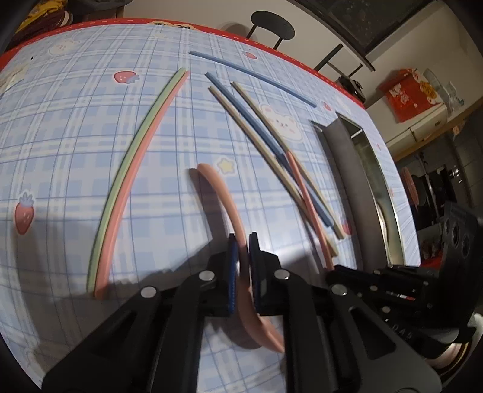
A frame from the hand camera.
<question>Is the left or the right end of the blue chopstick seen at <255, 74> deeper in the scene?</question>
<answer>Right</answer>
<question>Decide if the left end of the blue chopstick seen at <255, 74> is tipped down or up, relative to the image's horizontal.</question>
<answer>Up</answer>
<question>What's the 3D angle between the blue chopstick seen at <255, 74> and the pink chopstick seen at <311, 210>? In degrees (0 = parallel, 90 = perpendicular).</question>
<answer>68 degrees</answer>
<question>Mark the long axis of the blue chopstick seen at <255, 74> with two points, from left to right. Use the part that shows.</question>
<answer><189, 51> and <316, 106></answer>
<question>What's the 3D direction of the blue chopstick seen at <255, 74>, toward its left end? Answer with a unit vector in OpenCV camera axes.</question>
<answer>[-0.90, -0.17, -0.41]</answer>
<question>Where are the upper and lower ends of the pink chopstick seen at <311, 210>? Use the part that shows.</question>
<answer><287, 151> and <331, 270></answer>
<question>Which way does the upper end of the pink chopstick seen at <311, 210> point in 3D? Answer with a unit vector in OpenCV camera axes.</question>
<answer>[-0.33, -0.92, 0.19]</answer>
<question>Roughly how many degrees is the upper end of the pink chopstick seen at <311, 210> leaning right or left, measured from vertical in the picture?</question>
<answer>Left by 20 degrees</answer>
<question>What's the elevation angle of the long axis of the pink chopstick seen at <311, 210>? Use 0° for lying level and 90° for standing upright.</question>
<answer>1 degree</answer>
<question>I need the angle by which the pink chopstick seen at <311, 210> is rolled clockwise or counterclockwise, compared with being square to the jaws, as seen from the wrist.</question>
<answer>Counterclockwise by 22 degrees</answer>
